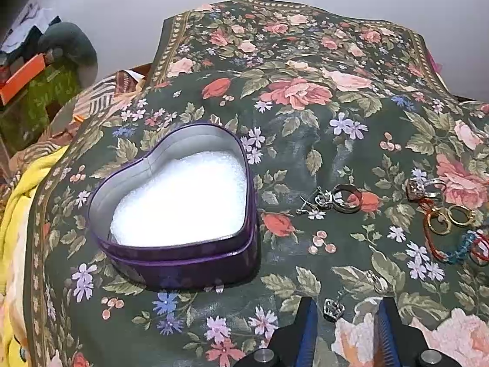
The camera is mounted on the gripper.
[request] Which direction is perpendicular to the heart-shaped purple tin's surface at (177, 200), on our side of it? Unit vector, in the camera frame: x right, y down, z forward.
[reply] [-0.13, -0.70, -0.70]
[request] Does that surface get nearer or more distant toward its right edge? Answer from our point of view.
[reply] Nearer.
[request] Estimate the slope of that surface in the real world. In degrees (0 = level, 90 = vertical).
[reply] 6 deg.
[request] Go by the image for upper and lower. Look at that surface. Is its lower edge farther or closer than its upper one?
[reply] Closer.
